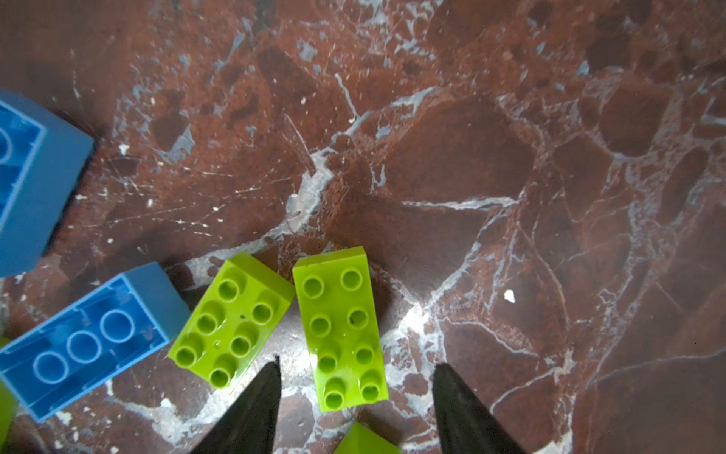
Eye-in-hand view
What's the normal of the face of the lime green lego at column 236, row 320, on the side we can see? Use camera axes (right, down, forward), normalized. x=0.09, y=0.10, z=-0.99
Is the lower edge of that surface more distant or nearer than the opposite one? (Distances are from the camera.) more distant
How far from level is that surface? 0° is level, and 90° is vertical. 1 degree
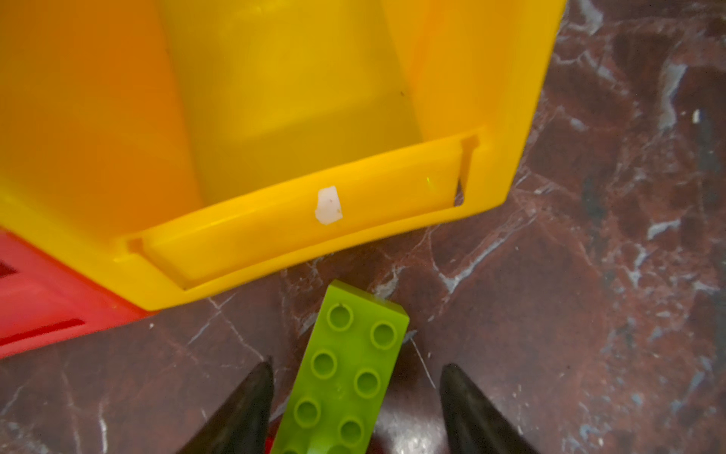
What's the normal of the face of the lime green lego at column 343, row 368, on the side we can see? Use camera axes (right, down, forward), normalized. x=0.02, y=-0.14, z=-0.99
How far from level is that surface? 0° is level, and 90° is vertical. 3 degrees
